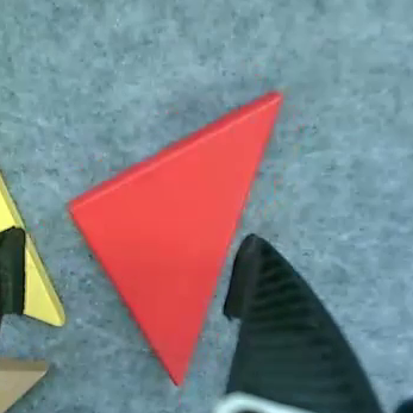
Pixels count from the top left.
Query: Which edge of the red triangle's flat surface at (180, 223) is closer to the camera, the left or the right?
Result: left
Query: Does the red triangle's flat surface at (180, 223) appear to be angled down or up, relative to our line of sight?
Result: down
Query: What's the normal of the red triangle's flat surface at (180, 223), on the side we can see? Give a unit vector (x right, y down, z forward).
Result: x=0.21, y=0.31, z=-0.93
